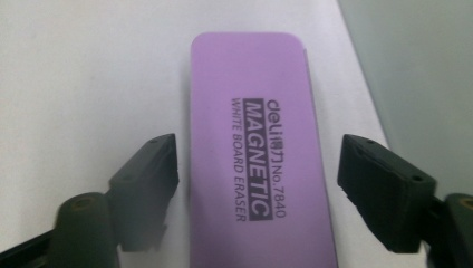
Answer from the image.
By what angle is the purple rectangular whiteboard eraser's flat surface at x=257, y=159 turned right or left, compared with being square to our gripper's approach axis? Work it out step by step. Normal (right, down, forward): (0.05, -0.29, -0.96)
Fingers: (-0.01, -0.31, 0.95)
Result: Right by 3°.
